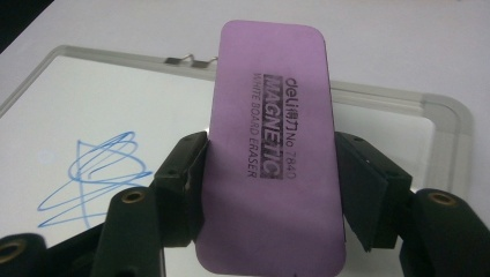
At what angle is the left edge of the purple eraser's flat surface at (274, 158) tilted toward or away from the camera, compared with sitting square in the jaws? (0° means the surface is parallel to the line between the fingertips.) Away by 1 deg
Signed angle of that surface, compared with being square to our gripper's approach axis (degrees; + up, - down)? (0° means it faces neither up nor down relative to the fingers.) 37
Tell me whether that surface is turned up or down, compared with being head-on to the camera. Up
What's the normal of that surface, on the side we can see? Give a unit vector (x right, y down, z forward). (-0.01, -0.33, -0.94)
